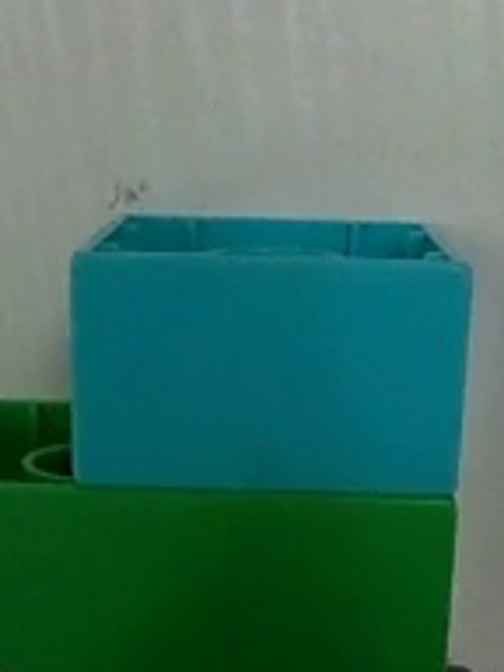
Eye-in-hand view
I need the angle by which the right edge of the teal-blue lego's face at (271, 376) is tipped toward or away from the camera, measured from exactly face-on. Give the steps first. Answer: Normal (right, down, forward): [-0.01, 0.19, -0.98]
Result: 0 degrees
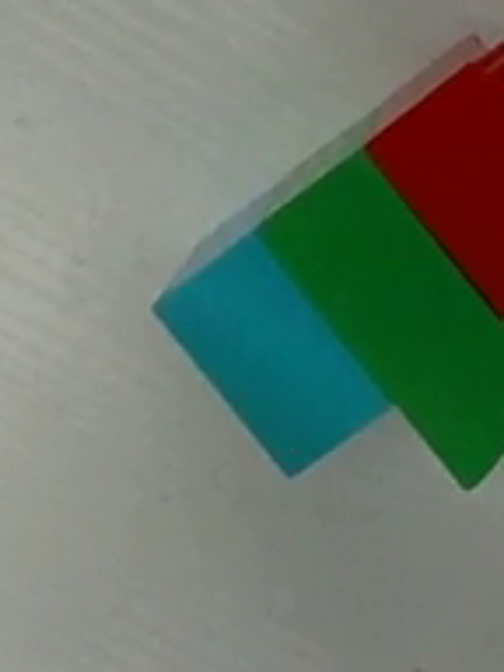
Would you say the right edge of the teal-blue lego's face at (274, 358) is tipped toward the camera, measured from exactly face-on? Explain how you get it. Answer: Normal (right, down, forward): [-0.21, 0.37, -0.90]
Result: yes
